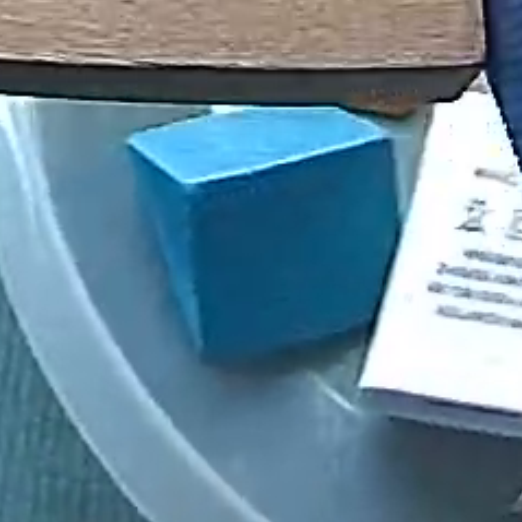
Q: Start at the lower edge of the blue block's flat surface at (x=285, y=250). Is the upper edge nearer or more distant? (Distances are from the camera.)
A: nearer
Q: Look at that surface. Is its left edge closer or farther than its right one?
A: closer
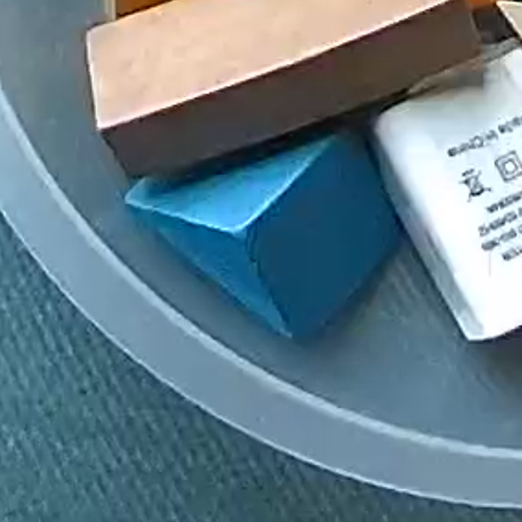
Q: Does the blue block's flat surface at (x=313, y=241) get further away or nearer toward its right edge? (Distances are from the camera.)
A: further away
